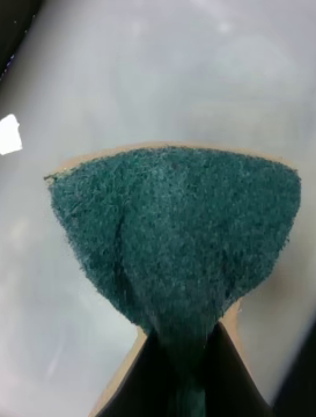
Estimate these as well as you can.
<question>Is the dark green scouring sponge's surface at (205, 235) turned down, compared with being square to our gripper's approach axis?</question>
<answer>no</answer>
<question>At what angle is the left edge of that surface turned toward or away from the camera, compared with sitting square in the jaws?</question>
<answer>toward the camera by 9°</answer>
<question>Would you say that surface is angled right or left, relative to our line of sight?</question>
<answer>right</answer>
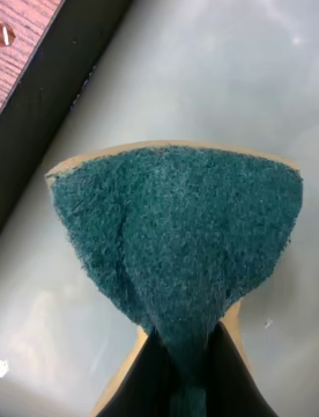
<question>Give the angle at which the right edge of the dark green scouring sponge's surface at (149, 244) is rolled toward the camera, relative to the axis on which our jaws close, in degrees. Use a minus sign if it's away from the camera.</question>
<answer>-1</answer>
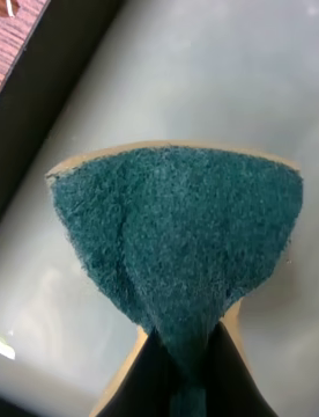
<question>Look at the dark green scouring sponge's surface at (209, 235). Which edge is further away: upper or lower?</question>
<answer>the lower edge</answer>
